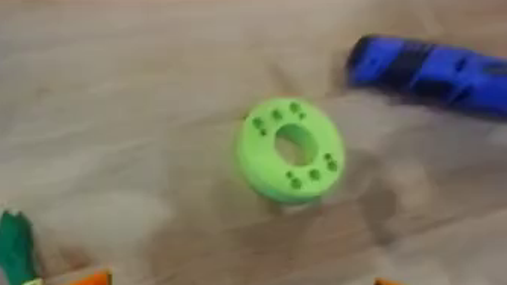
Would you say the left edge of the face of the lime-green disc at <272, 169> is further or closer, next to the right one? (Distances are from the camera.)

Closer.

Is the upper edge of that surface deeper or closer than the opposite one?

Deeper.

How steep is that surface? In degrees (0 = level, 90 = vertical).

2°.

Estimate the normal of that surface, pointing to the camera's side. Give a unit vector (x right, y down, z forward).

[0.40, -0.47, -0.79]

